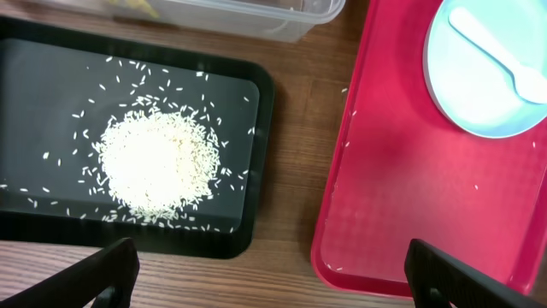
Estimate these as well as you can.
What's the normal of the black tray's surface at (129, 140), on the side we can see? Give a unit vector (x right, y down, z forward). [0.13, 0.12, -0.98]
